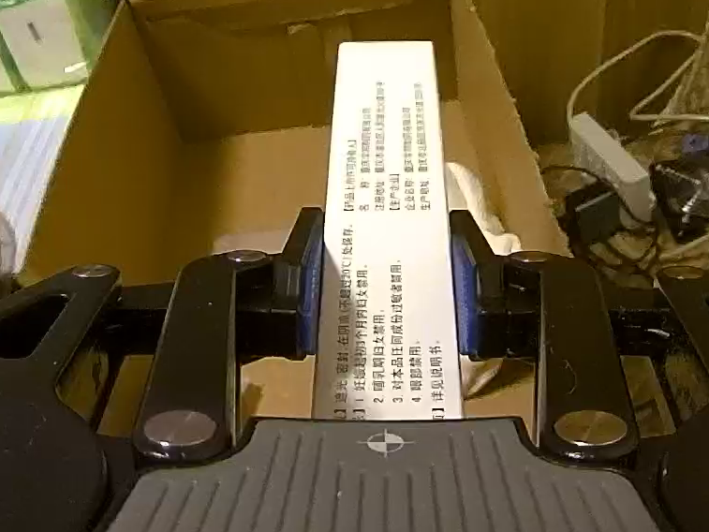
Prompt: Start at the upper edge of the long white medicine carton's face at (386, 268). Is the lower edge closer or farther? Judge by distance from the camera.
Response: Closer

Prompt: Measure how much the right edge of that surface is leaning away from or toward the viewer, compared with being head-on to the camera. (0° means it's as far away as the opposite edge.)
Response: Toward by 3°

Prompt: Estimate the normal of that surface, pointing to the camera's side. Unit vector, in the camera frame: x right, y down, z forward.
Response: x=-0.07, y=-0.58, z=-0.81

